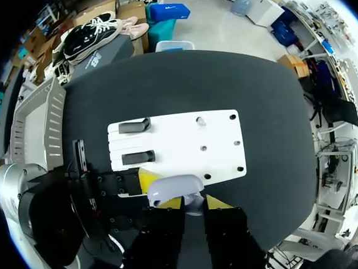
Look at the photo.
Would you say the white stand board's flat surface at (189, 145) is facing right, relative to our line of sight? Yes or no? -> yes
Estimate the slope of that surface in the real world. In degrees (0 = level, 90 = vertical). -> 0 degrees
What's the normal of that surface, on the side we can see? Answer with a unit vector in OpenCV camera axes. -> x=0.07, y=-0.14, z=-0.99
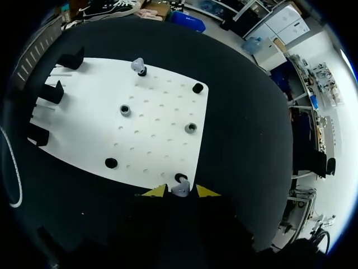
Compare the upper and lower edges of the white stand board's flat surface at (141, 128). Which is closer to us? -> the lower edge
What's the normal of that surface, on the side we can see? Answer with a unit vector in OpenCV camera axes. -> x=0.29, y=-0.17, z=-0.94
